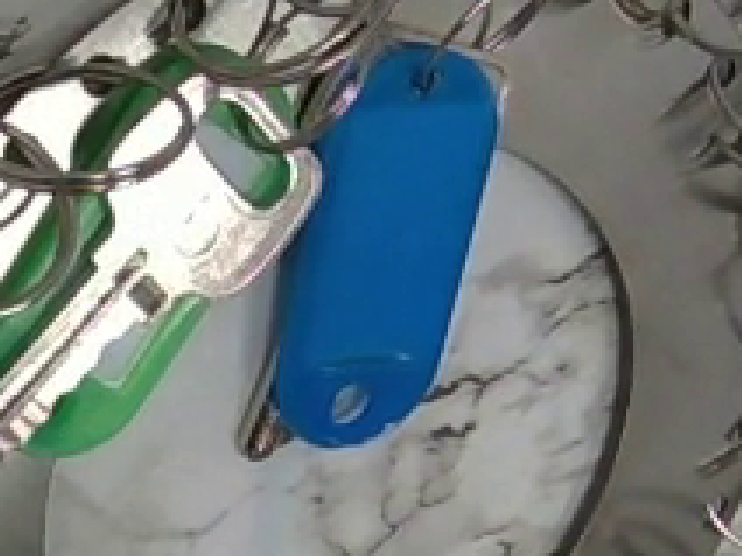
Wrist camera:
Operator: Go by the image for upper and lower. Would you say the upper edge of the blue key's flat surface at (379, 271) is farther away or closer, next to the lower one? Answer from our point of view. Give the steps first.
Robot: Normal (right, down, forward): x=0.50, y=0.38, z=-0.78
Result: Closer
